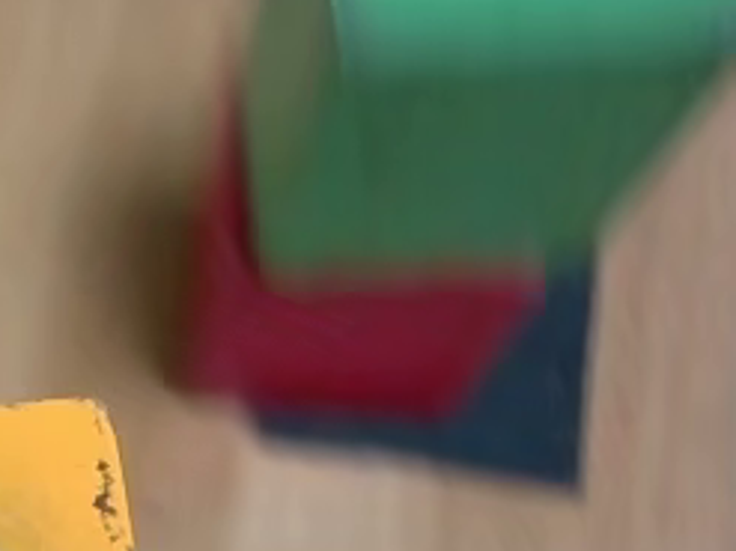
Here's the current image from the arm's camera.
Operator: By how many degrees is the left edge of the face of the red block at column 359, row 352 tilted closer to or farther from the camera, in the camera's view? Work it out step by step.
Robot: Normal (right, down, forward): (-0.03, 0.82, -0.57)
Result: 4 degrees farther from the camera
